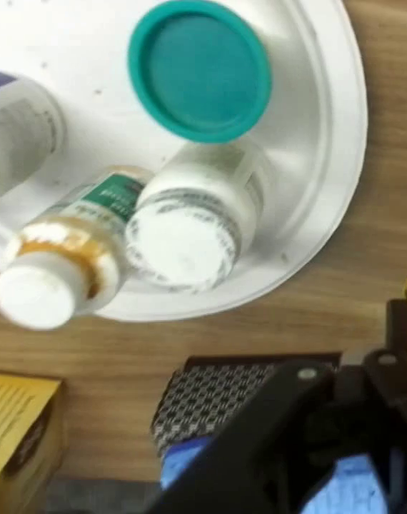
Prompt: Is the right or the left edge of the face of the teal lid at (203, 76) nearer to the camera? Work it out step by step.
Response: Normal (right, down, forward): x=-0.24, y=0.48, z=-0.84
Result: The right edge

